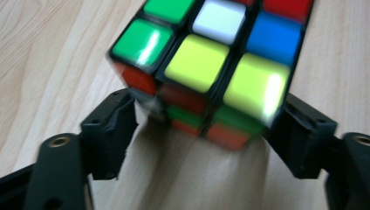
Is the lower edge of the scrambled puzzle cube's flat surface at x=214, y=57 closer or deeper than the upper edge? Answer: closer
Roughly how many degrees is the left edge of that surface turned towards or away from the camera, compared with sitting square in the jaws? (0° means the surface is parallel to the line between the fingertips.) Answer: 1° away from the camera
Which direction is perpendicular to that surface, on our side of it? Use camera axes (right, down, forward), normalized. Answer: x=-0.02, y=-0.27, z=-0.96
